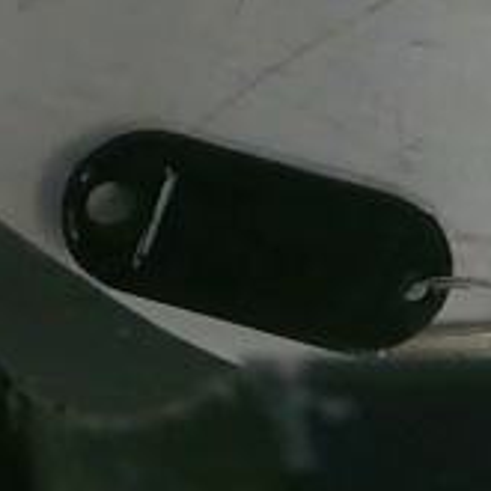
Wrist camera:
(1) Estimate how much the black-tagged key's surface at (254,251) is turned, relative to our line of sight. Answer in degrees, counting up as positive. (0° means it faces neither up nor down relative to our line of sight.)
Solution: -28
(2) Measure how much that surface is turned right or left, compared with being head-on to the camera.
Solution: 13 degrees right
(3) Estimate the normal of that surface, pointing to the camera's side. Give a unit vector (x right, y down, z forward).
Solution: x=0.19, y=0.46, z=-0.87
